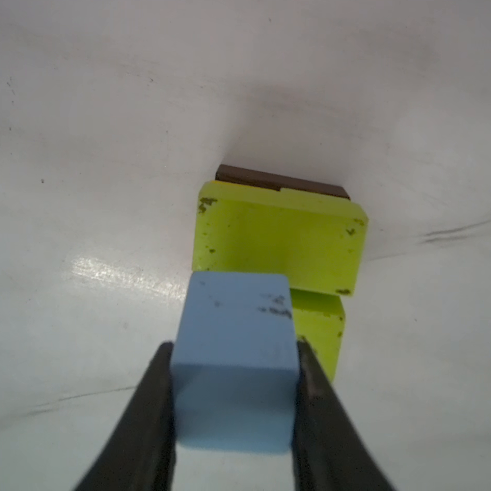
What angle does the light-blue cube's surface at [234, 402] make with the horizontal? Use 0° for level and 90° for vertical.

5 degrees.

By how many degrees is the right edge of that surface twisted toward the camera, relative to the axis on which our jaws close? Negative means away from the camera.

2

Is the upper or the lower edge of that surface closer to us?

The upper edge.

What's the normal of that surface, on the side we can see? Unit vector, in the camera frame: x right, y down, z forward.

(0.02, 0.40, -0.92)

